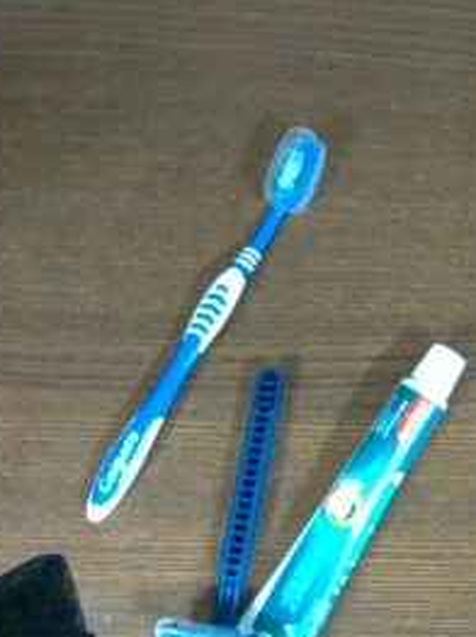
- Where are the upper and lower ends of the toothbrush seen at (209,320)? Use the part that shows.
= (322,138) and (87,519)
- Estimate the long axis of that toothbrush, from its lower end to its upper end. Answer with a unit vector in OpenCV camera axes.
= (0.50, -0.86, 0.13)
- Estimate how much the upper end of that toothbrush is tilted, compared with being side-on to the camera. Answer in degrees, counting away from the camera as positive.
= 7
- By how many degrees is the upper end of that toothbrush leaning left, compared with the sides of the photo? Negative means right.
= -32
